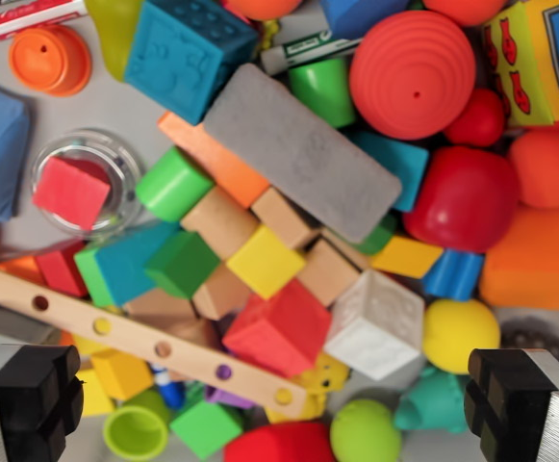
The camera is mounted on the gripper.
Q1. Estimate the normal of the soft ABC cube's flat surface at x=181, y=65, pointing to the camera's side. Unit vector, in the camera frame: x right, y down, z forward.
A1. (-0.39, 0.51, -0.76)

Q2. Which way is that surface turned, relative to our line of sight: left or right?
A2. Left.

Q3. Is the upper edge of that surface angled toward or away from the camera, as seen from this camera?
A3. Toward the camera.

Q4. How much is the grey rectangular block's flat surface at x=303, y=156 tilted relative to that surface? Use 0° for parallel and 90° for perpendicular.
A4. 26°.

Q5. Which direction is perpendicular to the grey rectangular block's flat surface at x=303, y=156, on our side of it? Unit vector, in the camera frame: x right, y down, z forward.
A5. (-0.09, 0.25, -0.96)

